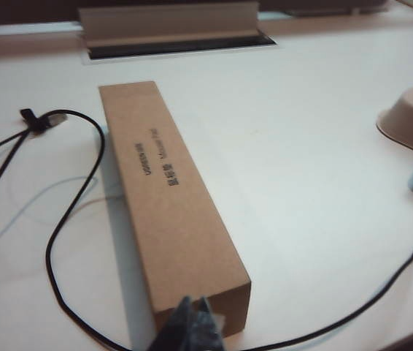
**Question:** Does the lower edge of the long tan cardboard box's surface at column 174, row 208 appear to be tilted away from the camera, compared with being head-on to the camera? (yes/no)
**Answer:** No

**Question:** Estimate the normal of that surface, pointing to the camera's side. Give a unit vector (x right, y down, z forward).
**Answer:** x=0.03, y=-0.73, z=-0.68

